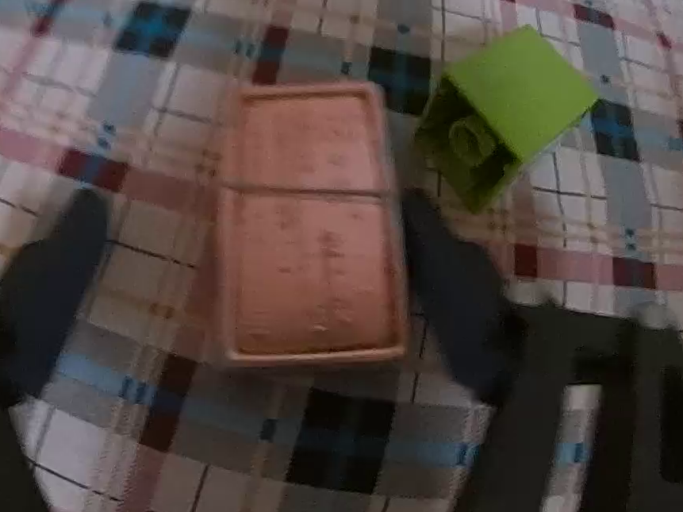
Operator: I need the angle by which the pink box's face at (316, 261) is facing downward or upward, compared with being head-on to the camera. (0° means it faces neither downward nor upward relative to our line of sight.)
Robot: 12 degrees up
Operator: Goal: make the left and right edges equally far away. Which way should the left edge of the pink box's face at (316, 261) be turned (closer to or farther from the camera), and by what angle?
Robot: turn it 6 degrees farther from the camera
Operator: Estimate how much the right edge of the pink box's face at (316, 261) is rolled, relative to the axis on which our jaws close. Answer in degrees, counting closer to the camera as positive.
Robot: 2
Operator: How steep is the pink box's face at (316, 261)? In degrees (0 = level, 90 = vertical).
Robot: 3 degrees
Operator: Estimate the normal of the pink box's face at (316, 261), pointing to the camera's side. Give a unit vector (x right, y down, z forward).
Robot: x=0.15, y=-0.22, z=-0.96
